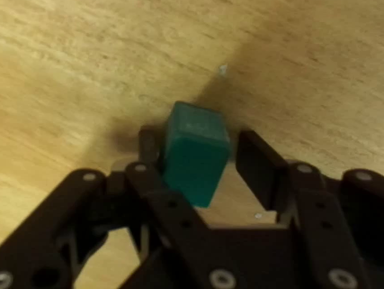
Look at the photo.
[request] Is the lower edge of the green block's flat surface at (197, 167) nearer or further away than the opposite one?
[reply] Further away.
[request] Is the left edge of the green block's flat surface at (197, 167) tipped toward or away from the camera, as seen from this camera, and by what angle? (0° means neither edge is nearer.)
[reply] Toward by 4°.
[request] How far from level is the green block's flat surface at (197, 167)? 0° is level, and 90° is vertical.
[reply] 3°.
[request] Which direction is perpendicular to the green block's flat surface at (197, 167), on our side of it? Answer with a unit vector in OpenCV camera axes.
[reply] (0.05, 0.48, -0.88)
